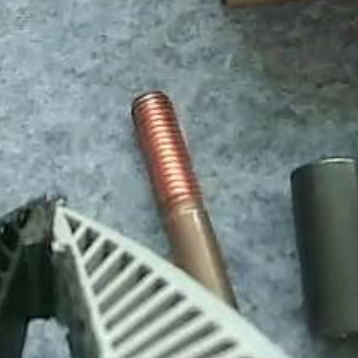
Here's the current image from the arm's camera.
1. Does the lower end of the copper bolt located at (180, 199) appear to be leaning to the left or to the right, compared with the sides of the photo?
right
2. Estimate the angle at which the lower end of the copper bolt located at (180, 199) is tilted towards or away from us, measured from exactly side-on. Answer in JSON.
{"direction": "towards", "degrees": 19}
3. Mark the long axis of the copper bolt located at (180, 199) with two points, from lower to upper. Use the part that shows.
(219, 310) and (144, 94)
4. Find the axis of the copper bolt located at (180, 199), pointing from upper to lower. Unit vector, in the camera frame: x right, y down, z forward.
[0.30, 0.89, -0.35]
